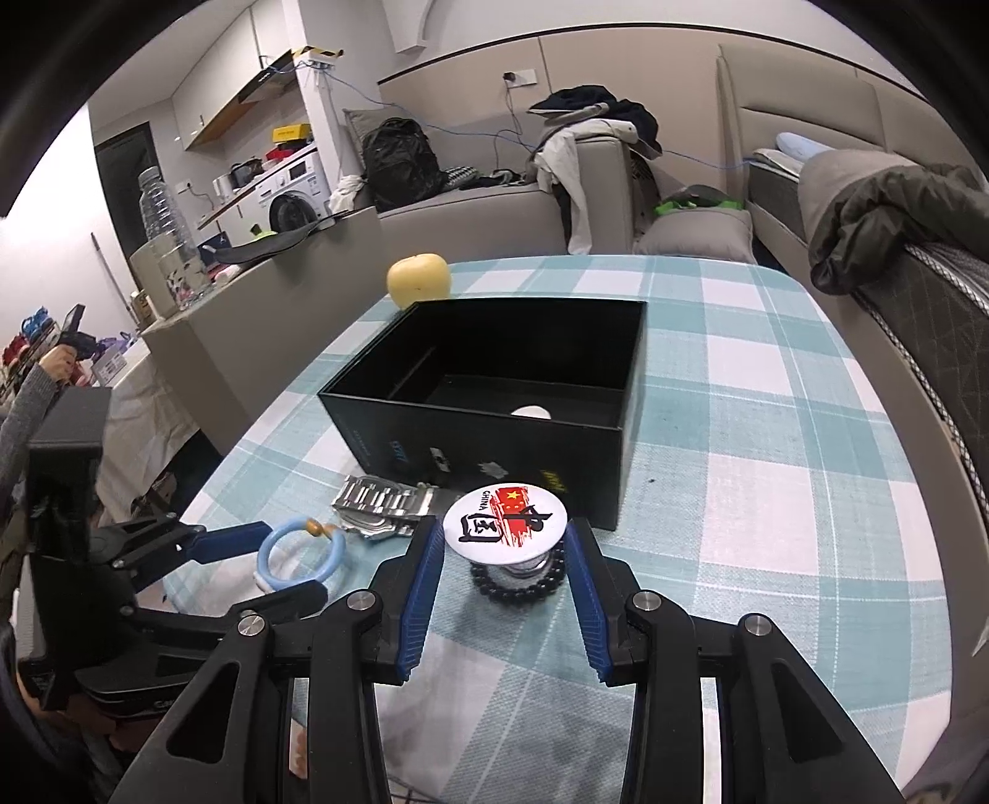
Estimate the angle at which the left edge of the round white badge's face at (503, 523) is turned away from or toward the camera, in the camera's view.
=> away by 8 deg
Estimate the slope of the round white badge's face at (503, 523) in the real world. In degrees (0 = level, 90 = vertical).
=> 8 deg
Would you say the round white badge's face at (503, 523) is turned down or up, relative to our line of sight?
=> up
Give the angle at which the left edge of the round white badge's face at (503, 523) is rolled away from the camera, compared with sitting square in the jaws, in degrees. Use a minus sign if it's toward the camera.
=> 6
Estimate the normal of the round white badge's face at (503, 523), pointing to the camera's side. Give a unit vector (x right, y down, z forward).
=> x=-0.12, y=-0.84, z=-0.53
